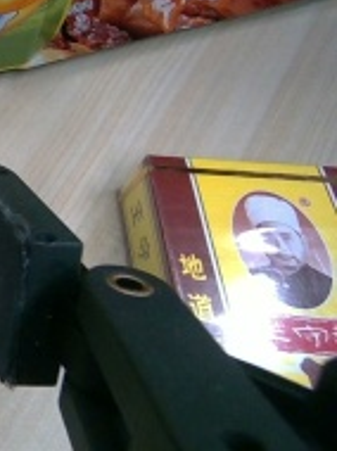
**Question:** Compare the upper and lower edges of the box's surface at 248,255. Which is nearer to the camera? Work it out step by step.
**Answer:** Normal (right, down, forward): (0.43, -0.41, -0.80)
Result: lower

